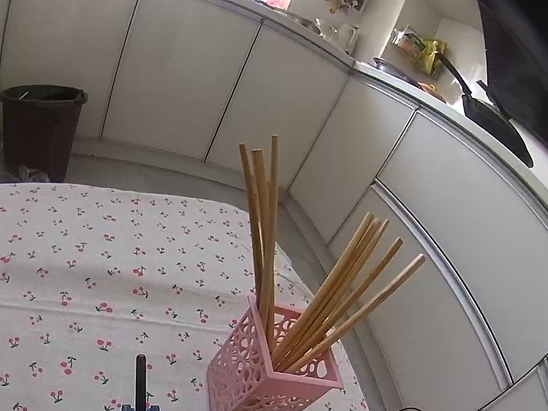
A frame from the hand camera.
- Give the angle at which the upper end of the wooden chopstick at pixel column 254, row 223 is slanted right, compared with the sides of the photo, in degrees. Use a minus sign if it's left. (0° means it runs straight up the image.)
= -6
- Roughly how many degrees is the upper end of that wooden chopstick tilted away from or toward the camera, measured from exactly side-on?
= toward the camera by 12°
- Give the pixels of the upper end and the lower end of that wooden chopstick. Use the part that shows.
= column 243, row 142 and column 260, row 306
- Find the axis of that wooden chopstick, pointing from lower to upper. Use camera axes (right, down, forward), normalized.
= x=-0.07, y=-0.99, z=-0.13
